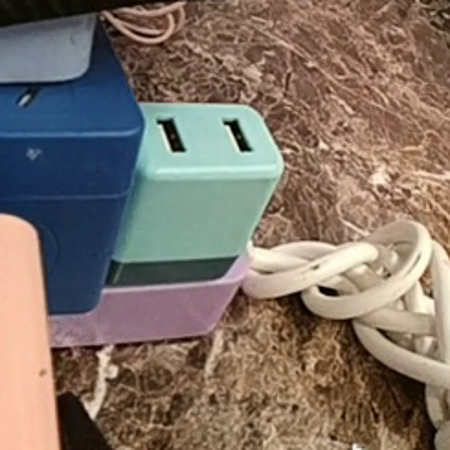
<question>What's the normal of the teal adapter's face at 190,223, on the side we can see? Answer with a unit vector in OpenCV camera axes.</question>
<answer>(0.31, 0.75, -0.58)</answer>
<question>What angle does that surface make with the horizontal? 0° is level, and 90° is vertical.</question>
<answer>85°</answer>
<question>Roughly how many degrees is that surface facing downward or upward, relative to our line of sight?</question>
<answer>down by 51°</answer>
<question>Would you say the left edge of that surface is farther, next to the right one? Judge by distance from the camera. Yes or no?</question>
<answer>no</answer>
